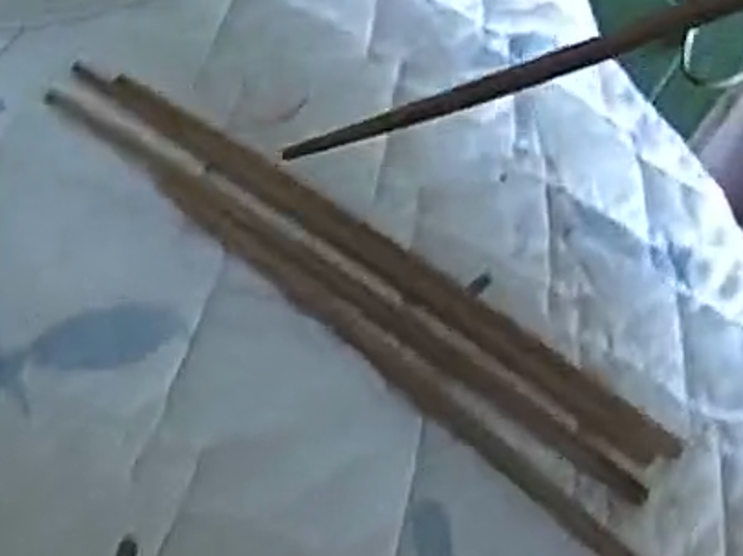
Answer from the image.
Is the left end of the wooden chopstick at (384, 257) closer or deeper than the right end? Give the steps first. Ends: left (78, 65); right (675, 460)
Axis, right to left (right, down, forward): [-0.83, -0.52, -0.19]
Result: closer
